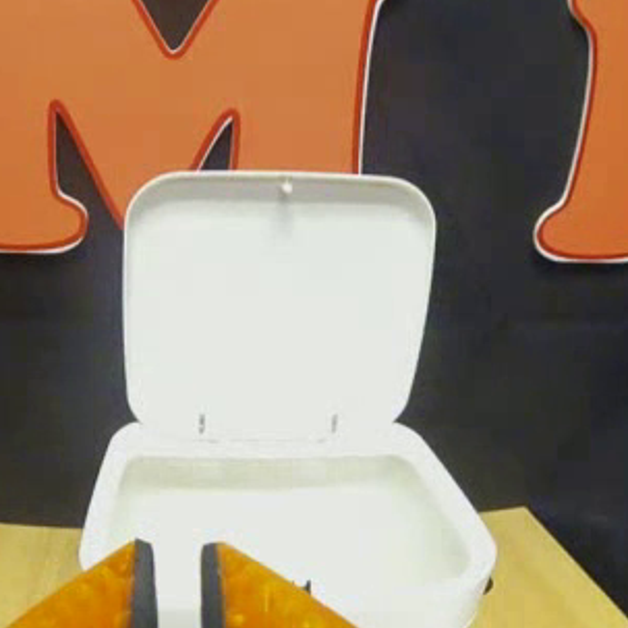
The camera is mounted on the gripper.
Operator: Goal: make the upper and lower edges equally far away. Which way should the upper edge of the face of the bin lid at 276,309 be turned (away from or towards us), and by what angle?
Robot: Turn it 19 degrees away from us.
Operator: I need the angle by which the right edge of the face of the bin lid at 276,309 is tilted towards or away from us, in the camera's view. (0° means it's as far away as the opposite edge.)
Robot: 7 degrees away.
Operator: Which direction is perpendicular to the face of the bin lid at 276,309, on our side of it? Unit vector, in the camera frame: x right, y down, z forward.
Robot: (0.17, 0.34, -0.93)
